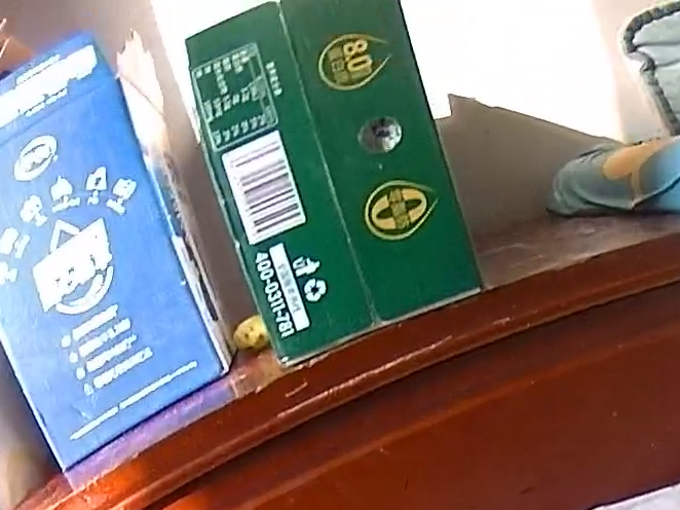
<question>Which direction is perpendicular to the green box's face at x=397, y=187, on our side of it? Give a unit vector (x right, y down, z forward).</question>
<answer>(-0.01, 0.03, -1.00)</answer>
